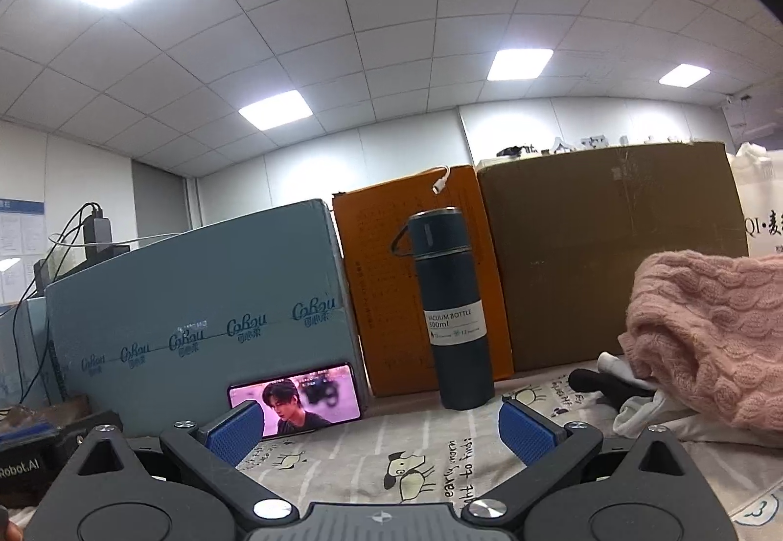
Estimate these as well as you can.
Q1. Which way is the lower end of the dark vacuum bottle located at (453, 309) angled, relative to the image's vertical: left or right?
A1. right

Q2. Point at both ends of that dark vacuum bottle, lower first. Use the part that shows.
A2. (467, 409) and (436, 209)

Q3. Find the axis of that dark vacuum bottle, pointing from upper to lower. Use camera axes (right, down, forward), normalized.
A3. x=0.18, y=0.98, z=-0.01

